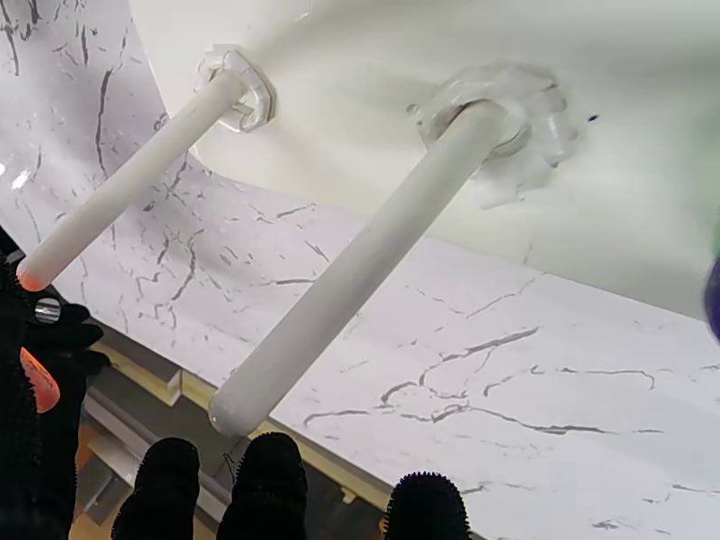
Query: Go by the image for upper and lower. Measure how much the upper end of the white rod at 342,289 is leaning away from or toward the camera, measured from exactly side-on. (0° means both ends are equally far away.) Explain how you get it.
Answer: Ends: upper 501,107; lower 217,429
Axis, lower to upper (right, down, forward): (0.54, -0.68, 0.49)
Result: away by 31 degrees
